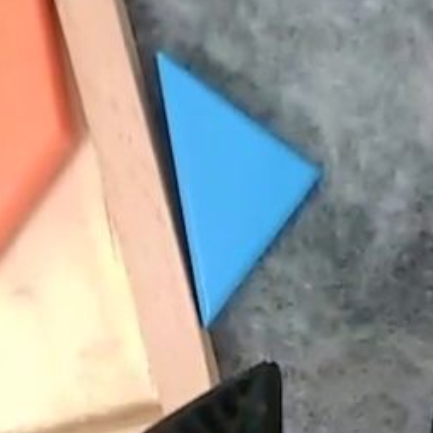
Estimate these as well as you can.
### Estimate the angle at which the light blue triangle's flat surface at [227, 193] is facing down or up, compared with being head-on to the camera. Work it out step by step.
Normal (right, down, forward): (-0.06, 0.06, -1.00)
Result: 2 degrees down

